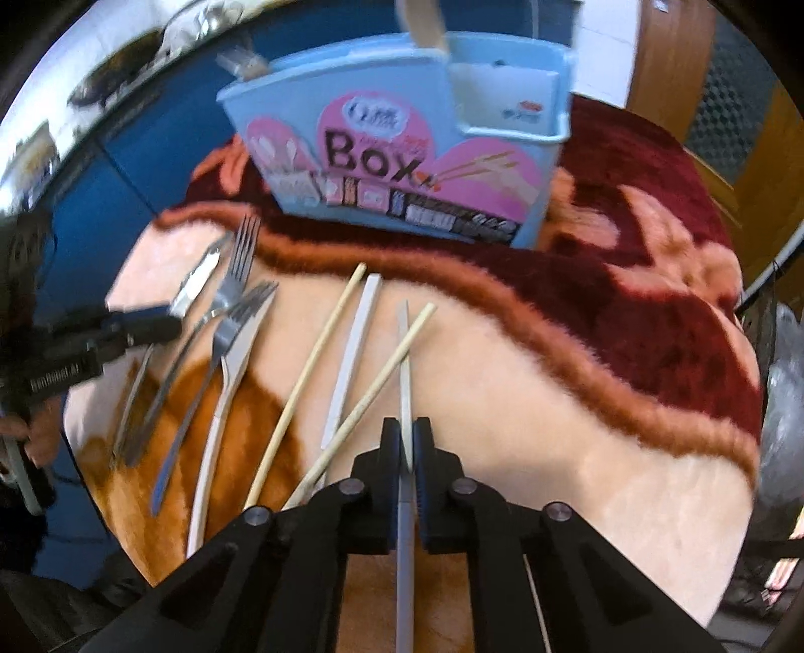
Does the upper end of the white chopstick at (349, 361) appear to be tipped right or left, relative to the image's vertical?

Right

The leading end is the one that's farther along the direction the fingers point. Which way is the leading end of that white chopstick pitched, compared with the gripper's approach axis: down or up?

Up

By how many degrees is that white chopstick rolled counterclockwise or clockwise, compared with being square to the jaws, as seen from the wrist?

Clockwise by 15 deg

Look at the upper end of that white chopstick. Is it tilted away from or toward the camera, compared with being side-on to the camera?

Away from the camera

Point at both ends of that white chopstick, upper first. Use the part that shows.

(376, 273) and (325, 451)

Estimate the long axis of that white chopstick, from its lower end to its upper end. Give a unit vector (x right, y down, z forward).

[0.21, -0.88, 0.43]

